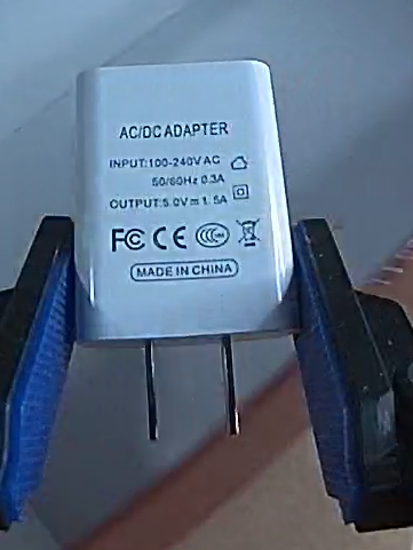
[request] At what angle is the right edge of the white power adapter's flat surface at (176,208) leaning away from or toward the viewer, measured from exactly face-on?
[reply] toward by 2°
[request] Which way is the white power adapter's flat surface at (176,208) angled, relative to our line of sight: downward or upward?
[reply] up
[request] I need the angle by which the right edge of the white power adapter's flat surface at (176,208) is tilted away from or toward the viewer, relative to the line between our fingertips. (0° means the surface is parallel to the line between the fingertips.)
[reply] toward by 2°
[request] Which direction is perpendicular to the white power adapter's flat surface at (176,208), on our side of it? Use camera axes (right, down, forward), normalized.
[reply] x=0.01, y=-0.24, z=-0.97
